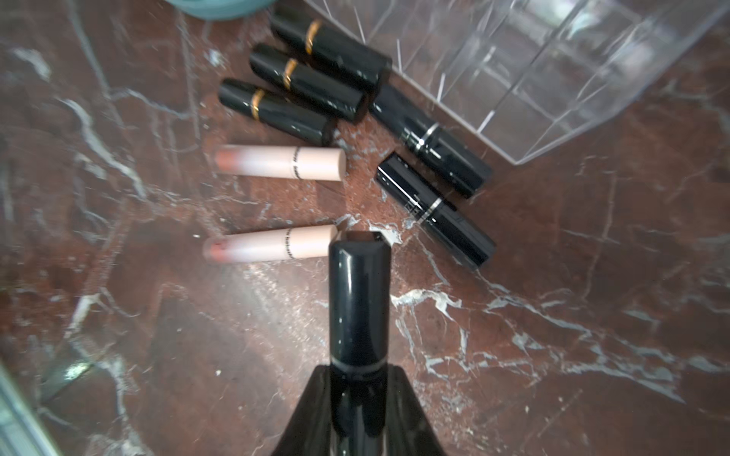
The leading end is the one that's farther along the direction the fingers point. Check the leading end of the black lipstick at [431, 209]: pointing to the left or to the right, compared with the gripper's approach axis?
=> left
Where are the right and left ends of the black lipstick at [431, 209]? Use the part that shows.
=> [485, 261] and [382, 161]
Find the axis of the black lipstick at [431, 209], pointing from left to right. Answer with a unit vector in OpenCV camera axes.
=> (0.72, 0.69, -0.11)
